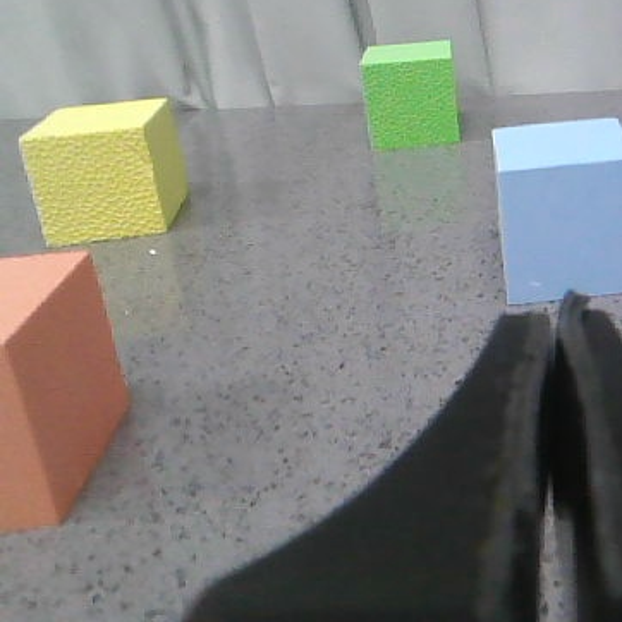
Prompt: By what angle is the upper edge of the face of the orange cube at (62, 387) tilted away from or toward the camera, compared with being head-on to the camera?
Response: away by 6°

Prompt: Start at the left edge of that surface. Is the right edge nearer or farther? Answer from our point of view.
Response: farther

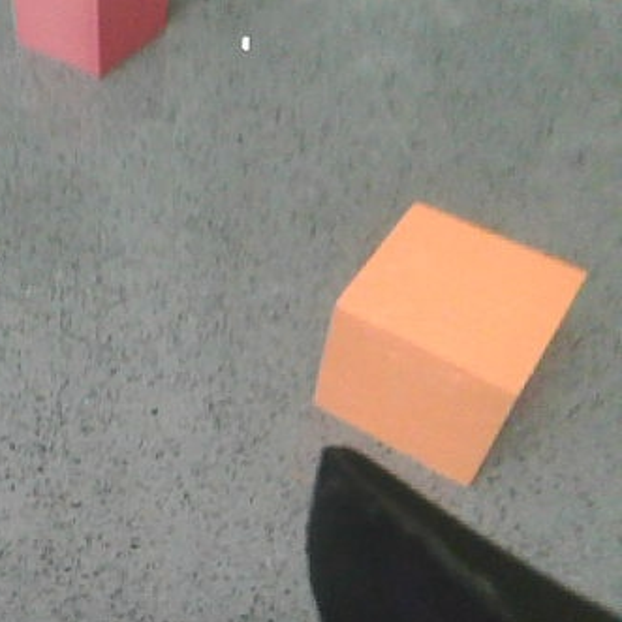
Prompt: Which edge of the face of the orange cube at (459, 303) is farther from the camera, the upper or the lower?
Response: upper

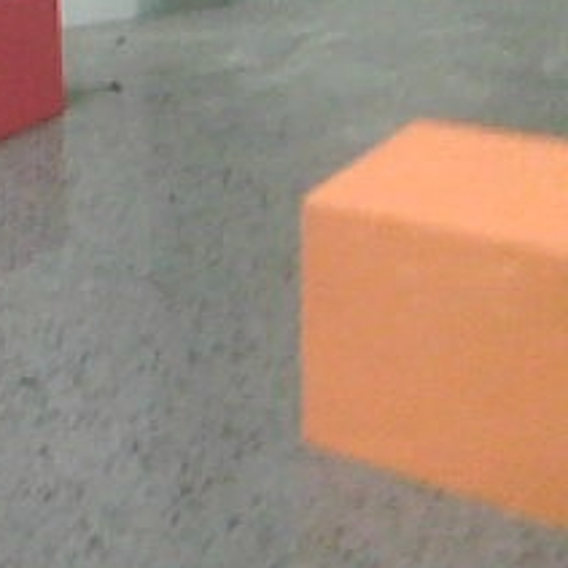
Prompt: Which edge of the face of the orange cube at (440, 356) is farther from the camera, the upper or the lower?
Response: lower

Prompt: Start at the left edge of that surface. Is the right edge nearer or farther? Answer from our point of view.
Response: nearer

